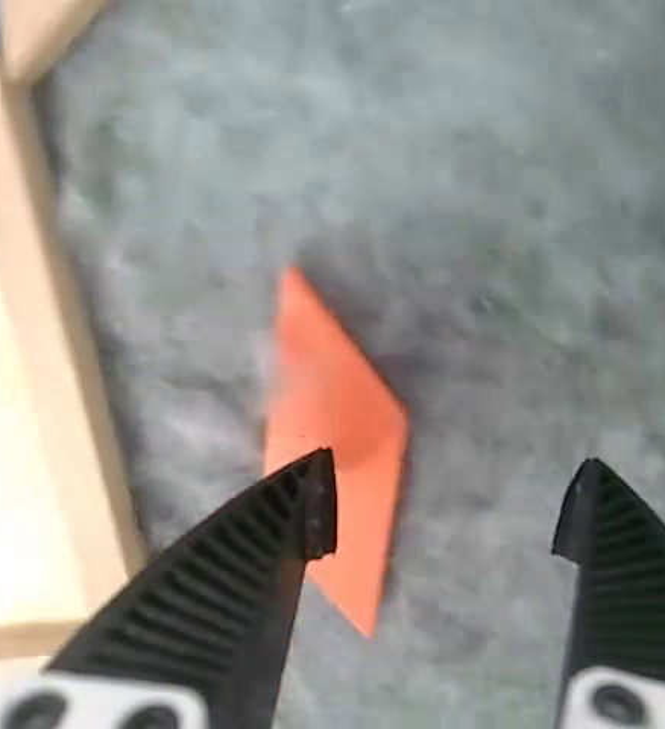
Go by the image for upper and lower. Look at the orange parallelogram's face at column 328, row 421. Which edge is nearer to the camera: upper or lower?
upper
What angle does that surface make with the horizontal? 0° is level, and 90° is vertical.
5°
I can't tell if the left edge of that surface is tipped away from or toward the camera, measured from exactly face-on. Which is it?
away
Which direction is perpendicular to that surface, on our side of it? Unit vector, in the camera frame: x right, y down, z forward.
[-0.16, 0.29, -0.94]
